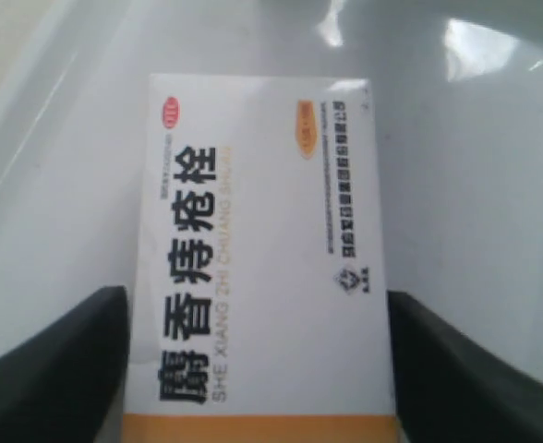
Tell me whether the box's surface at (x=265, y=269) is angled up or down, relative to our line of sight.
up

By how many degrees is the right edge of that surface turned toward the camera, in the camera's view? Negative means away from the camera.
-4

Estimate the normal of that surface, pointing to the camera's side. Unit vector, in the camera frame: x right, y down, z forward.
x=0.08, y=-0.25, z=-0.96

